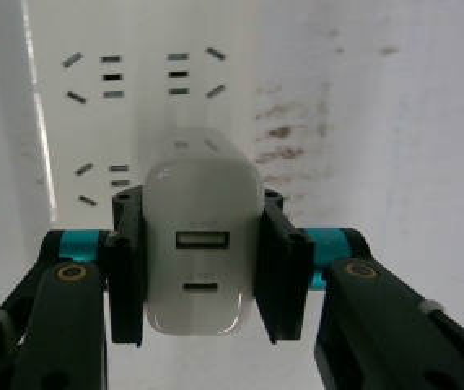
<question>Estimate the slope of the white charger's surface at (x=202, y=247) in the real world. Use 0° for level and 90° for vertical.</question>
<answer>4 degrees.</answer>
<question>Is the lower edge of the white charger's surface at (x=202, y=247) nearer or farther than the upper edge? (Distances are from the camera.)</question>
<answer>Farther.</answer>
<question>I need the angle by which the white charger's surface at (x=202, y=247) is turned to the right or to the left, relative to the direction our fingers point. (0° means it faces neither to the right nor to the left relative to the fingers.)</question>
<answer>0 degrees.</answer>
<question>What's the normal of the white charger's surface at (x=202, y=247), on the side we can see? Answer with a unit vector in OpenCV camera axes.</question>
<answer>[0.20, 0.27, -0.94]</answer>
